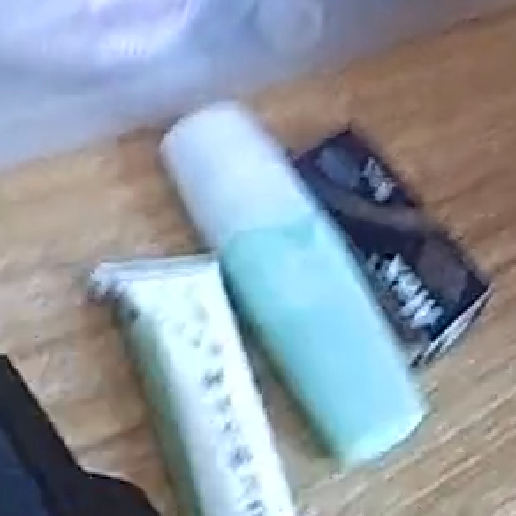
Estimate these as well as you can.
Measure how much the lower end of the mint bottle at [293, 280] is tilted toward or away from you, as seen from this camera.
13 degrees toward
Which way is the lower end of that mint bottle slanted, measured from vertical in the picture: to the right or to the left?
right
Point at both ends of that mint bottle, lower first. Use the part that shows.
[382, 455] and [193, 110]
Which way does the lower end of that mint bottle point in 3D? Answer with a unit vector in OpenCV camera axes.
x=0.50, y=0.83, z=-0.26
